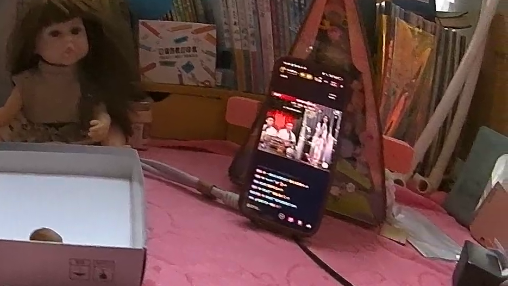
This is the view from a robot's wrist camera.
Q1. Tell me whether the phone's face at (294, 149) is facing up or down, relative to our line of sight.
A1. up

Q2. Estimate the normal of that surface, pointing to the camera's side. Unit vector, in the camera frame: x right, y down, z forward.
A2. x=-0.04, y=-0.32, z=-0.95

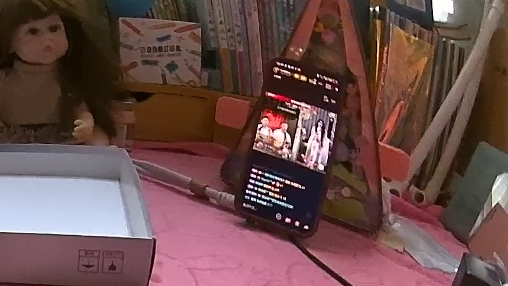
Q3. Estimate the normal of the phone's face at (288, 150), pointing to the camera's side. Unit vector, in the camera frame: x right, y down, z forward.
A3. x=0.01, y=-0.34, z=-0.94

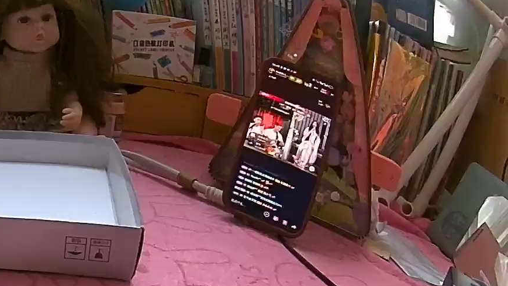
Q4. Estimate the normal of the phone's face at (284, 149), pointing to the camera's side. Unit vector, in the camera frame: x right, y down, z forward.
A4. x=0.07, y=-0.34, z=-0.94

